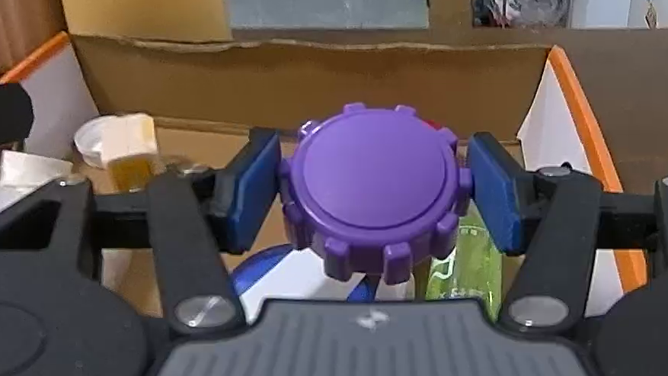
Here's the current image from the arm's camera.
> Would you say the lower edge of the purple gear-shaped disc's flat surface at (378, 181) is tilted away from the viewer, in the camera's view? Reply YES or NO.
NO
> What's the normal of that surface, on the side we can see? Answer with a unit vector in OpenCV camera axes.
[-0.05, -0.50, -0.87]
